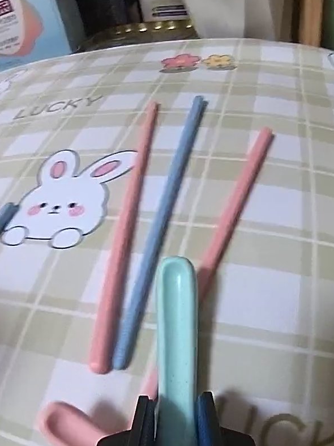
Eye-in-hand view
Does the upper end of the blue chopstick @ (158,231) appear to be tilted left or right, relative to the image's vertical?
right
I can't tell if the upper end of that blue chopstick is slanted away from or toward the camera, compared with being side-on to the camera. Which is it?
away
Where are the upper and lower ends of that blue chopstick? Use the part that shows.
(201,96) and (118,369)
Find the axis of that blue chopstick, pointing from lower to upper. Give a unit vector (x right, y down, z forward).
(0.21, -0.72, 0.66)
